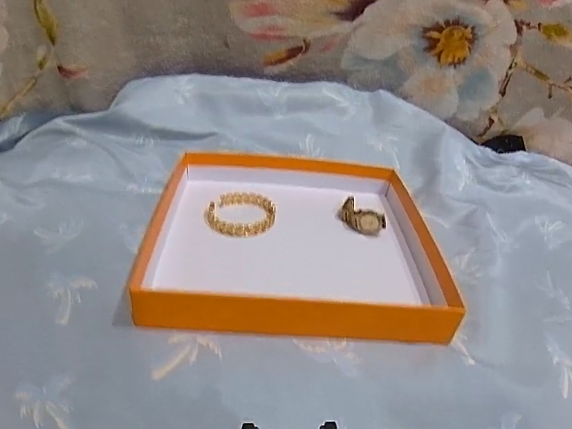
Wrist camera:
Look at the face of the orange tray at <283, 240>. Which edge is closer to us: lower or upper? the lower edge
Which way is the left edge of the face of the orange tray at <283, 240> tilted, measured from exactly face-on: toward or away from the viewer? toward the viewer
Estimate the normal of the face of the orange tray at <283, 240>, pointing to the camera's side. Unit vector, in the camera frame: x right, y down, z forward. [0.11, -0.85, -0.52]
